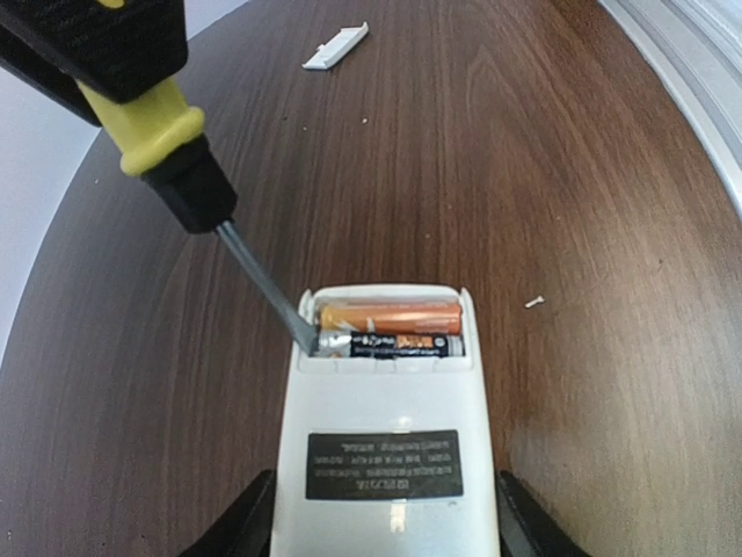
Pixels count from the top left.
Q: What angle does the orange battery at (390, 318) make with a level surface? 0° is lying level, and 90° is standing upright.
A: 21 degrees.
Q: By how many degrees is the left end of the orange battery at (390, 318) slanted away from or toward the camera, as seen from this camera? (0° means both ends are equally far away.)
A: 1 degree away from the camera.
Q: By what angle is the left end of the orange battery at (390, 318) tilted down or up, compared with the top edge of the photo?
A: 0 degrees.
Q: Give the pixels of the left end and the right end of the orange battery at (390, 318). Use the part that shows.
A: (320, 318) and (460, 319)
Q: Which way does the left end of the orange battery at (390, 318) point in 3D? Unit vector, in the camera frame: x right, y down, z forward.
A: (-1.00, 0.00, 0.07)
